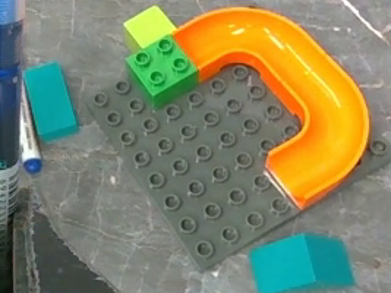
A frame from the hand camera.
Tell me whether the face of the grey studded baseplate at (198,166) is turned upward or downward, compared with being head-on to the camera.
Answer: Upward
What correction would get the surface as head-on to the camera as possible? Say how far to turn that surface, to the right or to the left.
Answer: Turn it to the left by 1°
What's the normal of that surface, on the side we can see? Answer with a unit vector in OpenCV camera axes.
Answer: x=0.01, y=-0.40, z=-0.92
